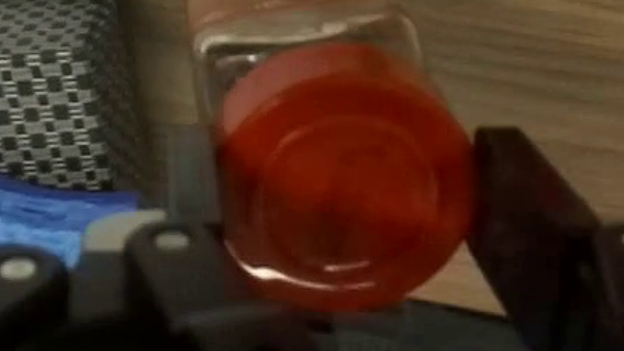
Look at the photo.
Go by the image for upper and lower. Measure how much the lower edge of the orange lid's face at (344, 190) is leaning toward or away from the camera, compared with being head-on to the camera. 18 degrees away
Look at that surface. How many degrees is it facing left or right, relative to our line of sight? 10 degrees right
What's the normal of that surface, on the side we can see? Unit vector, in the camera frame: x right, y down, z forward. (0.13, 0.29, -0.95)
